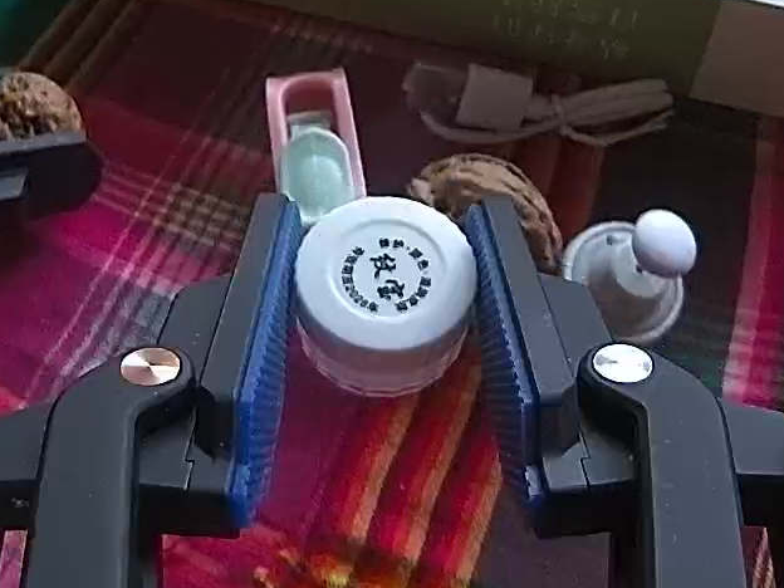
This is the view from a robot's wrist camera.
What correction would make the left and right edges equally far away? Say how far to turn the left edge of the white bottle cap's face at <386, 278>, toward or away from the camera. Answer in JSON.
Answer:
{"turn": "away", "degrees": 3}
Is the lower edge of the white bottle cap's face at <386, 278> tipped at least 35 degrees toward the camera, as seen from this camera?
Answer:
No.
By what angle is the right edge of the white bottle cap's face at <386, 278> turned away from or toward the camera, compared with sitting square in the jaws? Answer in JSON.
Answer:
{"direction": "away", "degrees": 2}
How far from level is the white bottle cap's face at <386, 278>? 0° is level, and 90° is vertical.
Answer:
7 degrees.
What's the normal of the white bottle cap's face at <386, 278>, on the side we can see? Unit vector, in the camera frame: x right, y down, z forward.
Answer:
[0.05, -0.43, -0.90]
